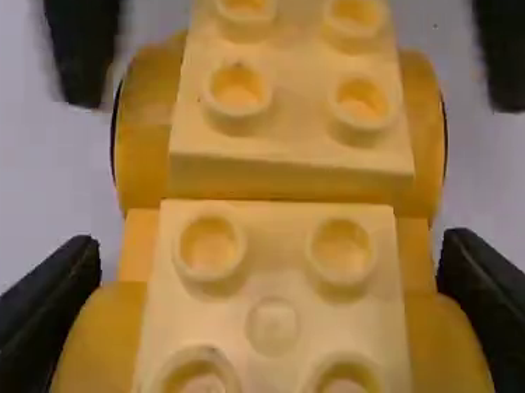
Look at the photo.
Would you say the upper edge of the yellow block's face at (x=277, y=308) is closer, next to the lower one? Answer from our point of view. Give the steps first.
Normal (right, down, forward): x=0.03, y=-0.42, z=-0.91
Result: No.
